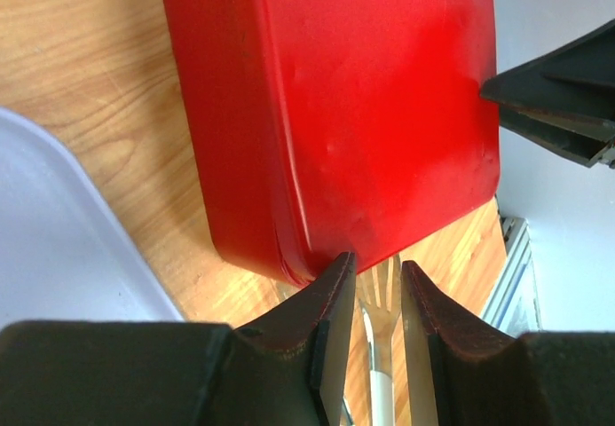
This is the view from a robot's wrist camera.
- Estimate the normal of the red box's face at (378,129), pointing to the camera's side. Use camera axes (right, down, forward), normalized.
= x=0.62, y=0.07, z=-0.78
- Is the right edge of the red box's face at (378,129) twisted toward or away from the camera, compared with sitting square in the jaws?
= Away.
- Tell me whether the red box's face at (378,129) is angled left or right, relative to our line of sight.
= Right.
